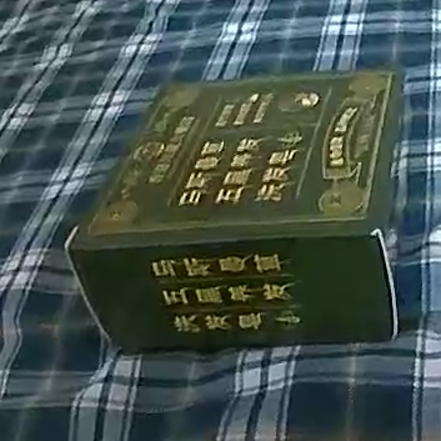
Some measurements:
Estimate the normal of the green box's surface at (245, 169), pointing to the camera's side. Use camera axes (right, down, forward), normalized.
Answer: x=-0.24, y=-0.77, z=-0.60
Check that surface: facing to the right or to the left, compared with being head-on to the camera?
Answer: left
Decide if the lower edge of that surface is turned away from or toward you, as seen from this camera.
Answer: toward
